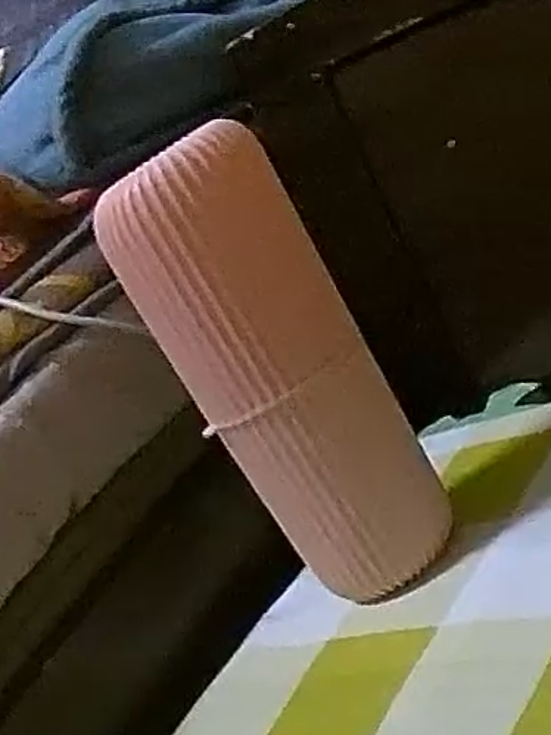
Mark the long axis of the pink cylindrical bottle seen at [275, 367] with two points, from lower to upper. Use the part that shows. [408, 583] and [154, 155]
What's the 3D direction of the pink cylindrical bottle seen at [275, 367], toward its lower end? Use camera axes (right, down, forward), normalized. [0.52, 0.81, 0.26]
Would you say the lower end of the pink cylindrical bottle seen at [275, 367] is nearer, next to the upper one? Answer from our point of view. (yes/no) No.
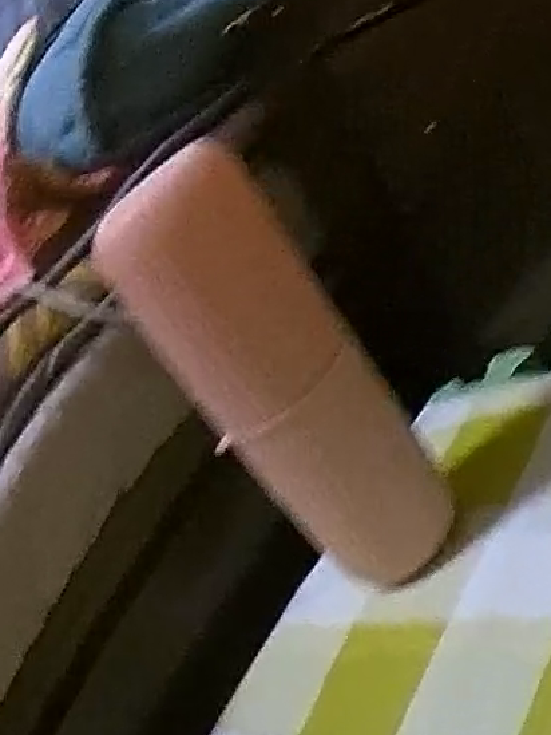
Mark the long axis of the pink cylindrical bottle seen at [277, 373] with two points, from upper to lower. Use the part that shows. [153, 169] and [418, 571]
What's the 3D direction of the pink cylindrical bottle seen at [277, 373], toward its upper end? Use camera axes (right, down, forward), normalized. [-0.56, -0.76, -0.32]
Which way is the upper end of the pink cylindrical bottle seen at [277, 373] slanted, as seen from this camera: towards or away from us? Towards.
